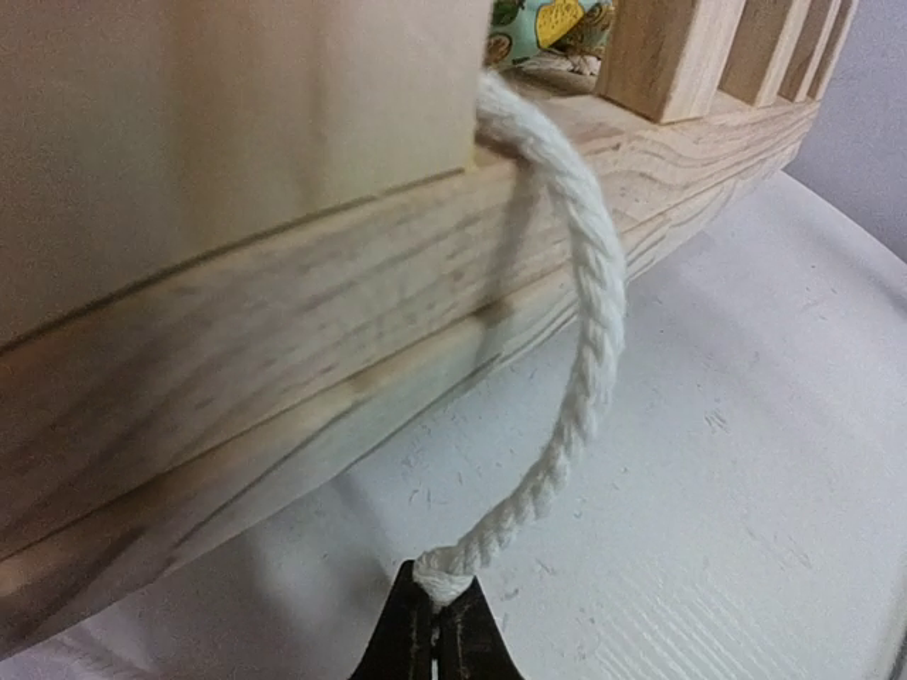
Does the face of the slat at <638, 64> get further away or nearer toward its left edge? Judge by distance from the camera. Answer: further away
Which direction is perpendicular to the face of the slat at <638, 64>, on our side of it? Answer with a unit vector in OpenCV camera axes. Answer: [-0.71, 0.46, -0.54]
